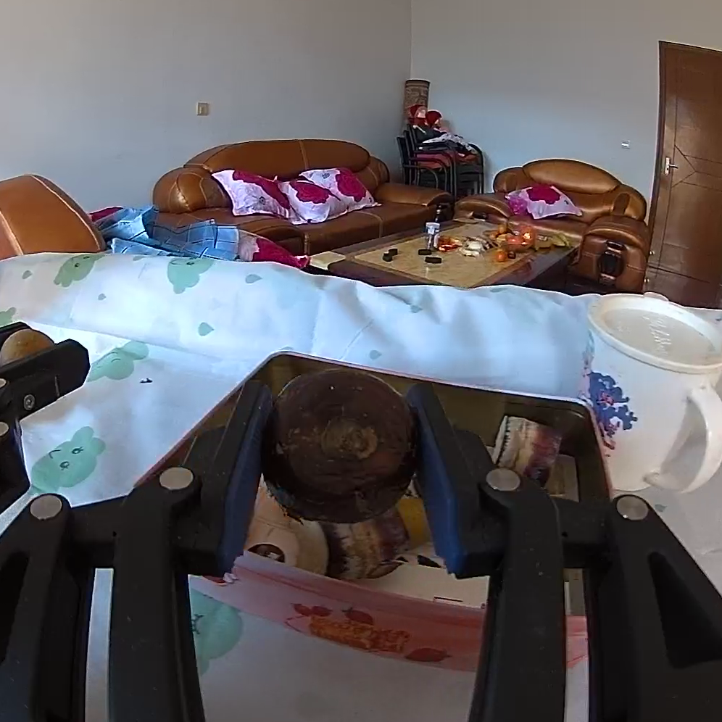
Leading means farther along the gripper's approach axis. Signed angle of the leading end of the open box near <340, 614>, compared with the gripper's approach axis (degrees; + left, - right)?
71
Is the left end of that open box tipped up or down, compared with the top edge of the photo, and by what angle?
17 degrees up
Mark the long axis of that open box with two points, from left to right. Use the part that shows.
<205, 561> and <482, 645>
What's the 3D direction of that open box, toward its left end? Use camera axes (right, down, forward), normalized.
[-0.95, -0.22, 0.20]
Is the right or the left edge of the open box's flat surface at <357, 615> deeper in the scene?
Left
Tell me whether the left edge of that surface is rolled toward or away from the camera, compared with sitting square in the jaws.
Away
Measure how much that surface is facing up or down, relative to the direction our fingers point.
1 degree down
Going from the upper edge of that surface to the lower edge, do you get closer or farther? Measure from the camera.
Farther
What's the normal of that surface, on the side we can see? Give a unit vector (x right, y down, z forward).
[-0.28, 0.42, -0.86]
